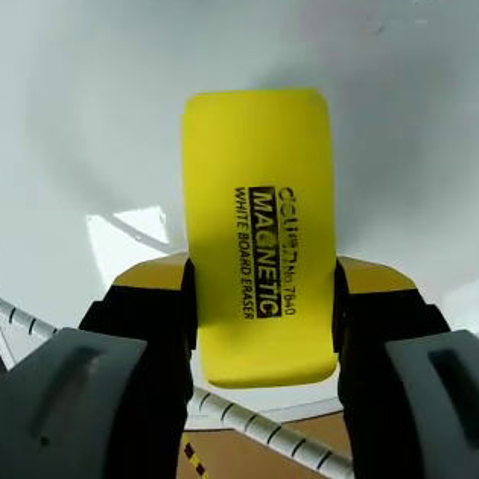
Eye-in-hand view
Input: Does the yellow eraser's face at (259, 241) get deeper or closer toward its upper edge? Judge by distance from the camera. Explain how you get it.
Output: Normal (right, down, forward): x=-0.03, y=0.19, z=-0.98
Result: Closer.
